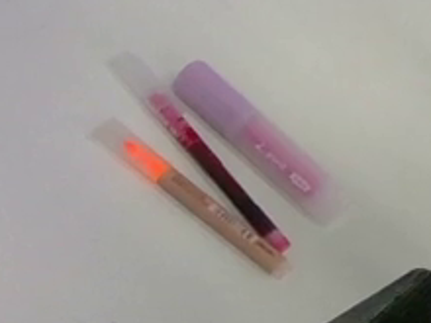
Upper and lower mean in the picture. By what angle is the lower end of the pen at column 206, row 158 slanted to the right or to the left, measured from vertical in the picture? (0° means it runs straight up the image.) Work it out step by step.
Ends: lower column 284, row 252; upper column 120, row 55
Result: Right by 40 degrees

